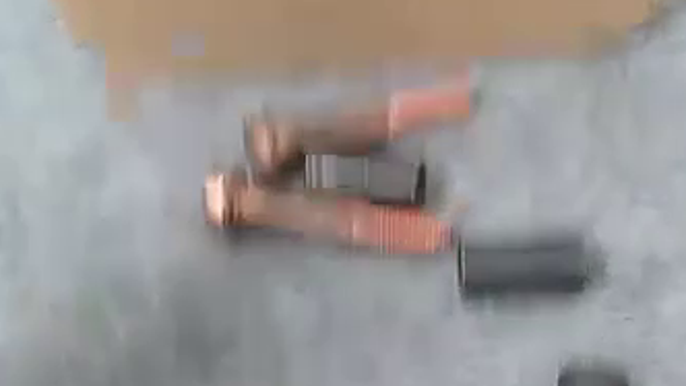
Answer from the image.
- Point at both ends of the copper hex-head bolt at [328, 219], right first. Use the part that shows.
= [454, 242] and [203, 196]
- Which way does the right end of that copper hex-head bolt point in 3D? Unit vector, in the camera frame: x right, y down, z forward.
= [0.96, 0.17, -0.22]
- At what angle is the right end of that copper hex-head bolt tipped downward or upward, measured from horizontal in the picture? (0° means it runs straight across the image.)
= Down by 10 degrees.
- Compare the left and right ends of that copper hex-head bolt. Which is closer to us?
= Right.
